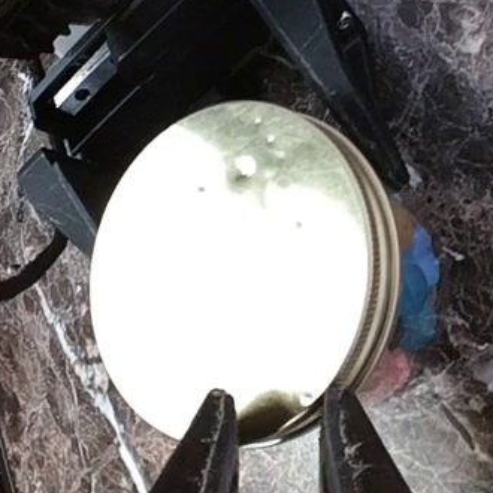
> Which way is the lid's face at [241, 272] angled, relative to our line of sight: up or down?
up
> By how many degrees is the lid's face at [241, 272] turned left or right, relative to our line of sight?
left by 34 degrees
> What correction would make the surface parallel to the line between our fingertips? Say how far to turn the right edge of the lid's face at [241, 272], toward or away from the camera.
turn it away from the camera by 29 degrees
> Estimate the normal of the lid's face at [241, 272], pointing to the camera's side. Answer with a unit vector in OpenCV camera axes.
[-0.54, -0.18, -0.82]
